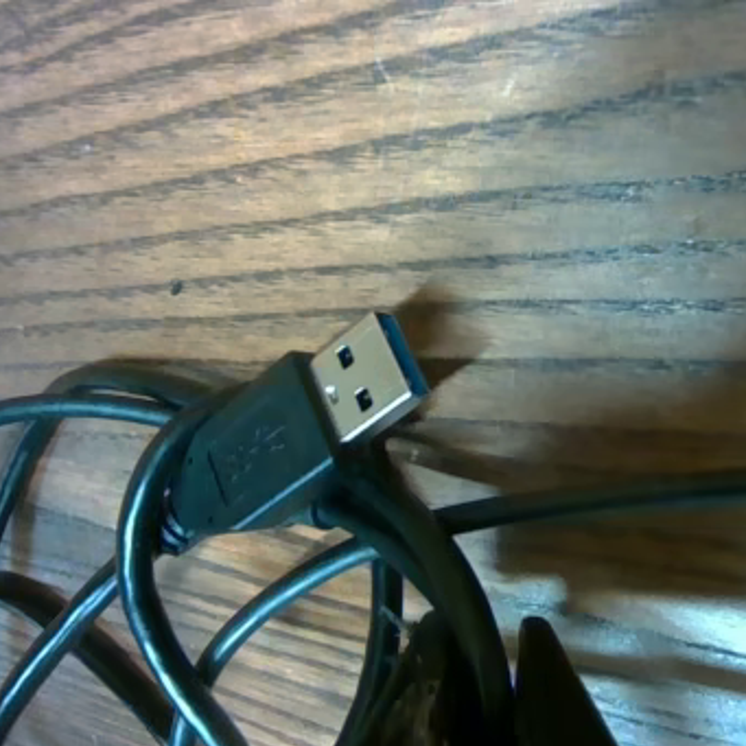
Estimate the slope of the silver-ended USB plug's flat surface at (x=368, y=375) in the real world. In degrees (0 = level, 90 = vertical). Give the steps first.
Normal (right, down, forward): (-0.46, -0.13, -0.88)
Up: (-0.51, 0.28, -0.81)
Result: 24°

